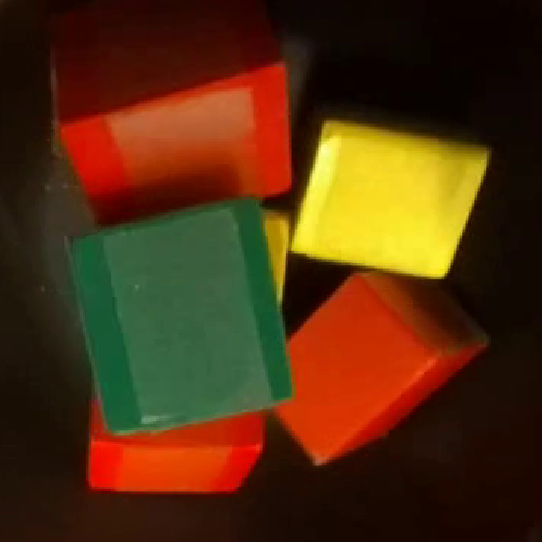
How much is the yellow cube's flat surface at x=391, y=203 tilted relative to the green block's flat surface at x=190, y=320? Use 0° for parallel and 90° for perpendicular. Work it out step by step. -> Normal (right, down, forward): (-0.01, 0.45, -0.89)
Other normal: (0.00, 0.04, -1.00)
Result: 25 degrees
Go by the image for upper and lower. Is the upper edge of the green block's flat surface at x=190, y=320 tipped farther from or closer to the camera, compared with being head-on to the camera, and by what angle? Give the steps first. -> Normal (right, down, forward): (0.00, 0.04, -1.00)
Result: closer by 5 degrees
